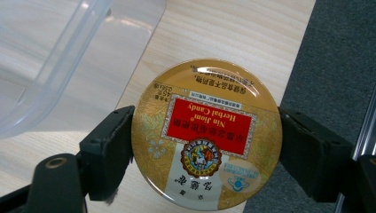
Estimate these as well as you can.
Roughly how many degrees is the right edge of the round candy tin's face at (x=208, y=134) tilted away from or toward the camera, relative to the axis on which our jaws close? Toward by 1°
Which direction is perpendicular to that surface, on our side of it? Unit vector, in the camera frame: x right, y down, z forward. [0.00, -0.08, -1.00]
